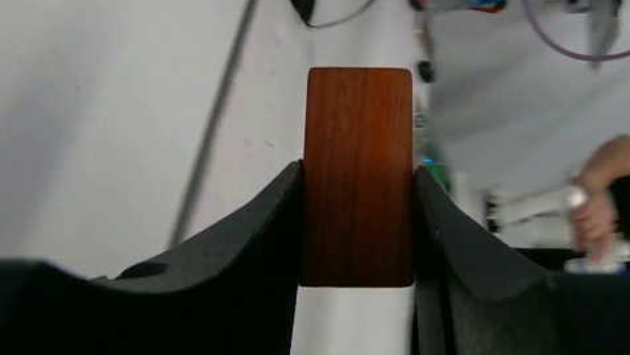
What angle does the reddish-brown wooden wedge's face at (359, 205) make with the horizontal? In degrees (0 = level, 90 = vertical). 66°
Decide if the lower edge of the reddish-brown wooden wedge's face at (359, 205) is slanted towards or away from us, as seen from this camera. towards
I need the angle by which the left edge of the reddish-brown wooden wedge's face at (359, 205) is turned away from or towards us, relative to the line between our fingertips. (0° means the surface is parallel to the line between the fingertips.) 6° towards
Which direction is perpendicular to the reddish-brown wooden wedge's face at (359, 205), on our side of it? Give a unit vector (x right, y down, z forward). x=-0.01, y=-0.23, z=-0.97
